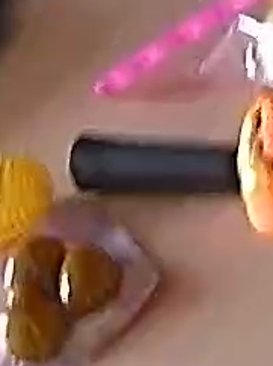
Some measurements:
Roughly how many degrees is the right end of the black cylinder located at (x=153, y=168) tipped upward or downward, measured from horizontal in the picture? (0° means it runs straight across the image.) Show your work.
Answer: Ends: right (x=239, y=172); left (x=68, y=164)
Result: down by 2°
